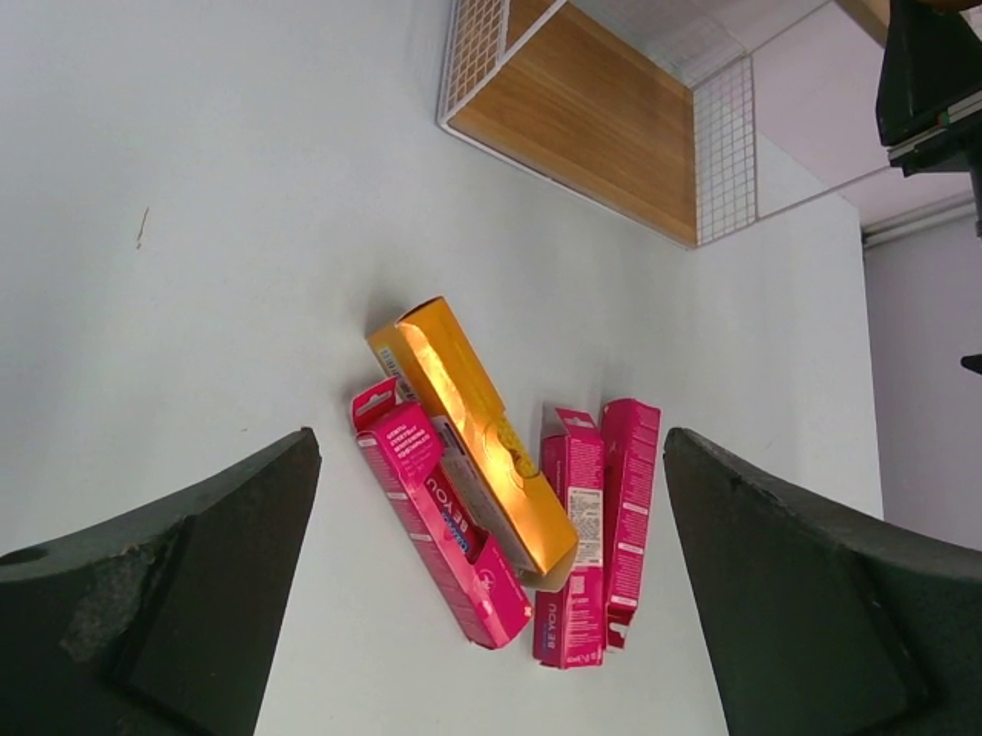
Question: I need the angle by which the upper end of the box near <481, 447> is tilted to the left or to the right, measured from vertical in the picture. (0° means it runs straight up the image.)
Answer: 29 degrees to the left

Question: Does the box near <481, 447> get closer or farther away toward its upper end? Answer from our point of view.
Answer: closer

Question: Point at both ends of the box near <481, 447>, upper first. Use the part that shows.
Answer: <407, 312> and <560, 588>

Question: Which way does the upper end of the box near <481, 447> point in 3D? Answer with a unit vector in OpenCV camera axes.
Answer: (-0.47, -0.87, -0.15)

